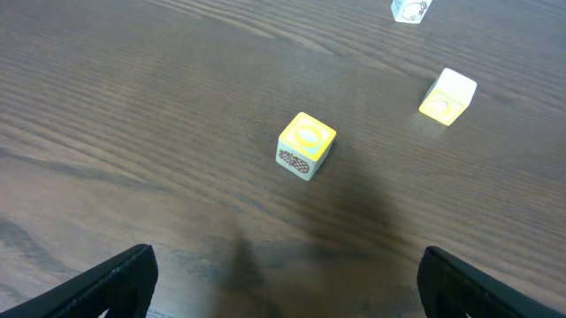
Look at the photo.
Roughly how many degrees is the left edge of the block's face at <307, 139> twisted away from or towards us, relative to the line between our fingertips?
5° towards.
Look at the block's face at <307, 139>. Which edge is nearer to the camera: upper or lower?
Lower.
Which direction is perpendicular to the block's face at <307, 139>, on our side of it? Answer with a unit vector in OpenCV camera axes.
[0.09, -0.47, -0.88]
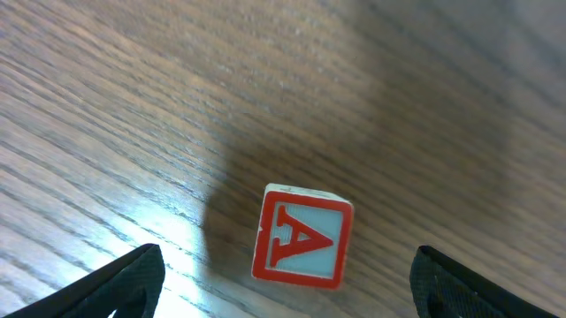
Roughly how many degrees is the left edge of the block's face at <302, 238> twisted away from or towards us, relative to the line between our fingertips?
3° towards.
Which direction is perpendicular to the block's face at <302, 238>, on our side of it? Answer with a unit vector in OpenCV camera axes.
[0.05, 0.03, -1.00]
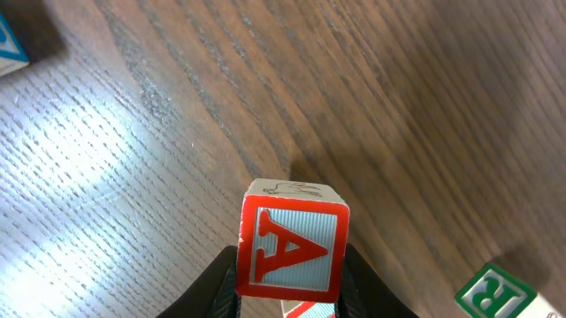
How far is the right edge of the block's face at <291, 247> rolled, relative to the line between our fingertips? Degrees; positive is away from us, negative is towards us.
-2
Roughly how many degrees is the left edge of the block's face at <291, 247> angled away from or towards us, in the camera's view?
1° away.
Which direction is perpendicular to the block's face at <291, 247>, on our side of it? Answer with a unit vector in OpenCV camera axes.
[-0.05, 0.06, -1.00]
